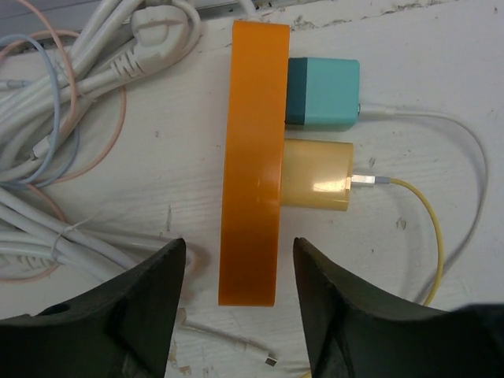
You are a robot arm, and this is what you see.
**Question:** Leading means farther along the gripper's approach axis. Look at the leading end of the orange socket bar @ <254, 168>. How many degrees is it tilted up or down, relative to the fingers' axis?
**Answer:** Up by 42°.

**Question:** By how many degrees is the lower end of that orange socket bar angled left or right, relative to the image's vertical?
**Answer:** Left by 3°.

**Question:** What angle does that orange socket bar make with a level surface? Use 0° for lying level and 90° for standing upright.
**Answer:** 0°.

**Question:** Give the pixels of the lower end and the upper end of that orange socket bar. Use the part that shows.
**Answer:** <246, 306> and <262, 22>

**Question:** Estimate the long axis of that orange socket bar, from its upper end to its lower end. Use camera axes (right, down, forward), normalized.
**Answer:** [-0.06, 1.00, 0.00]

